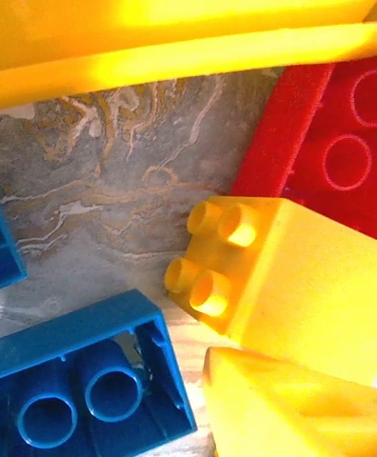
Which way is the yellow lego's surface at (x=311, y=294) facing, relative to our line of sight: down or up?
Down.
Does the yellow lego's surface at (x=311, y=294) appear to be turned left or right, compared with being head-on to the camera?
Right.
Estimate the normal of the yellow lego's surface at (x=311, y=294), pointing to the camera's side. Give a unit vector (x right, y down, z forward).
x=0.39, y=0.10, z=-0.92
